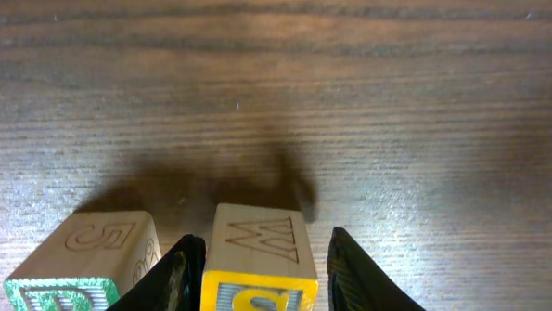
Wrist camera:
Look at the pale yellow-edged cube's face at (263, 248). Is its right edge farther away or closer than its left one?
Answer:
Farther away
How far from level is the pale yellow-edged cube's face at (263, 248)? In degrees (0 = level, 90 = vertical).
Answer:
88 degrees
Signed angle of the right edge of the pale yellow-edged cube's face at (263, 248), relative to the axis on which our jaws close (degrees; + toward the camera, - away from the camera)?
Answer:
-5
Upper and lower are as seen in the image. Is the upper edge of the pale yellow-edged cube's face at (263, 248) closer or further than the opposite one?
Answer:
Further
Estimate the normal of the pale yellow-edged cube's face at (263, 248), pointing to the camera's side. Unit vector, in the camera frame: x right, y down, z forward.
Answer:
x=0.12, y=-0.90, z=-0.41
